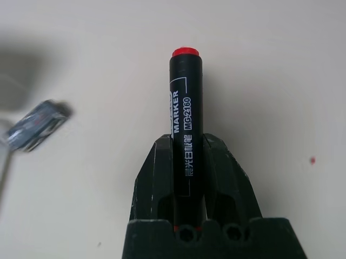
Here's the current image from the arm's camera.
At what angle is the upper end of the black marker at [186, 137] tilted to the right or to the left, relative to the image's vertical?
1 degree left.
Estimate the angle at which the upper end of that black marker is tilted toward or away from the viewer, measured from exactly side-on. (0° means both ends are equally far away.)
5 degrees away.
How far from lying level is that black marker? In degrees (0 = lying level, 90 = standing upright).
5 degrees.
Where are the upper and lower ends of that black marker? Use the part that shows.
[184, 47] and [188, 229]
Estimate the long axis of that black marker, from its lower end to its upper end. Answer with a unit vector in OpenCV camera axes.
[-0.02, -0.99, 0.11]
